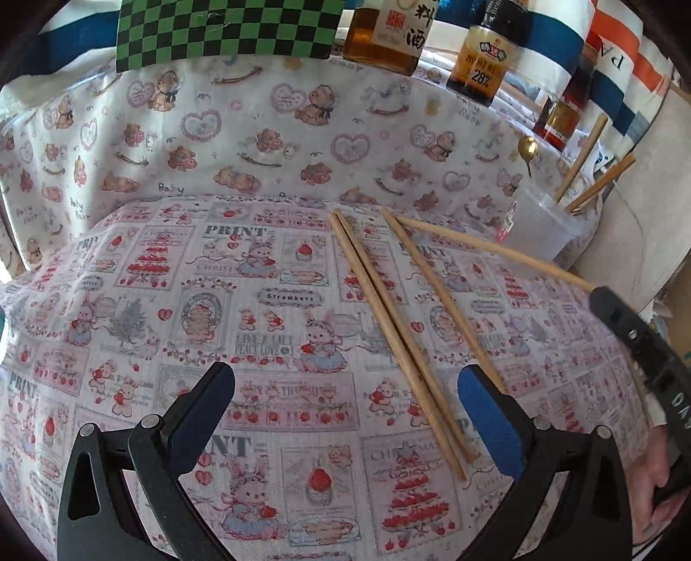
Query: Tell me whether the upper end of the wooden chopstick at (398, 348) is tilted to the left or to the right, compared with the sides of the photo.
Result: To the left
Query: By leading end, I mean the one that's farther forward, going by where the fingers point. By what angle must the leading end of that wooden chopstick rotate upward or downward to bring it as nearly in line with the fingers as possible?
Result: Turn it downward by 40°
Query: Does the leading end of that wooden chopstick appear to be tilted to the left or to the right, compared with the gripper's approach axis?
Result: To the left
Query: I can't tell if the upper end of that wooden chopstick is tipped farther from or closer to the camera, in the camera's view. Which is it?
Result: Farther from the camera
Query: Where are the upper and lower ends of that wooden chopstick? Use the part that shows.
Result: (329, 214) and (462, 481)
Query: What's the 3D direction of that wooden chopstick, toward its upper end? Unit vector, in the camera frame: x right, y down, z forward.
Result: x=-0.35, y=-0.75, z=0.56
